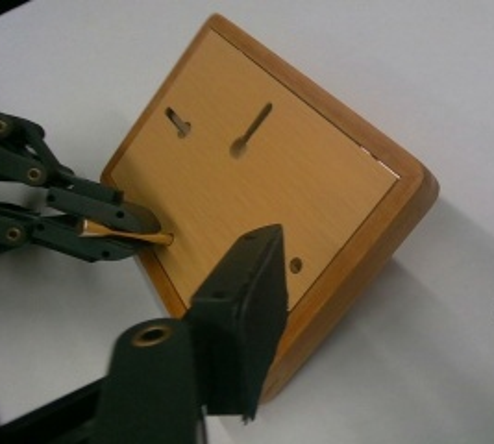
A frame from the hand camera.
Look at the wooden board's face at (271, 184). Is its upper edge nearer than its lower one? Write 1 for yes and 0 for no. 0
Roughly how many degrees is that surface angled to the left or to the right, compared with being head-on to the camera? 42° to the left
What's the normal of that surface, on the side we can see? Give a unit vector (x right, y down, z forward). [-0.69, -0.17, -0.70]
